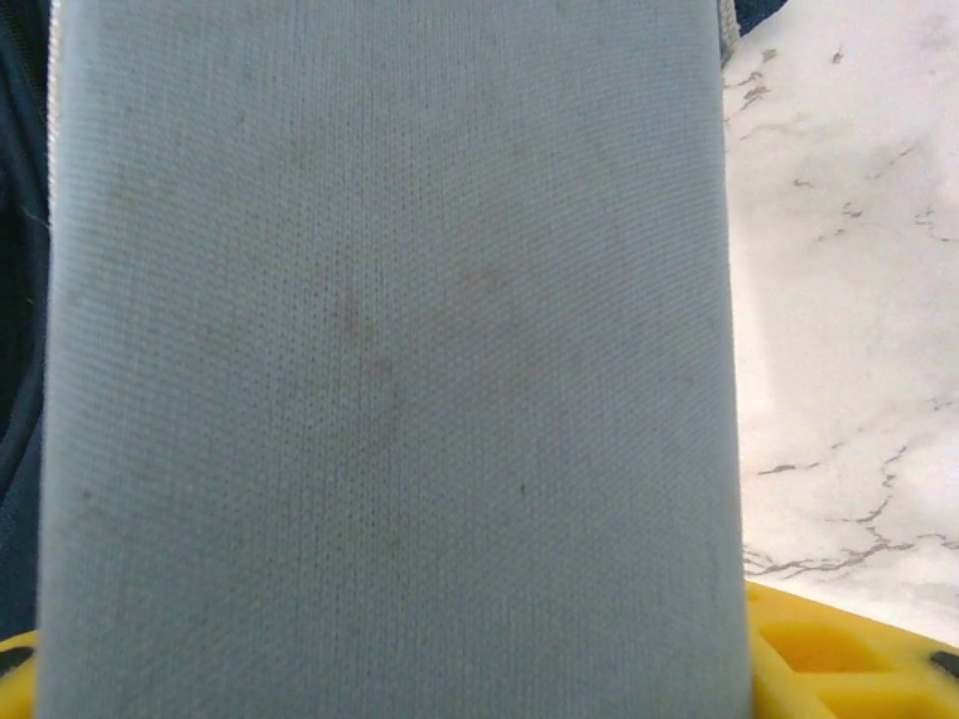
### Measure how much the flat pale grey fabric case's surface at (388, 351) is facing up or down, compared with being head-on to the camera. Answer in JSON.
{"direction": "up", "degrees": 6}

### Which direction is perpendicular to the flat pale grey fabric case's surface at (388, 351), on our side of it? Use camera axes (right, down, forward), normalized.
(0.21, -0.08, -0.97)

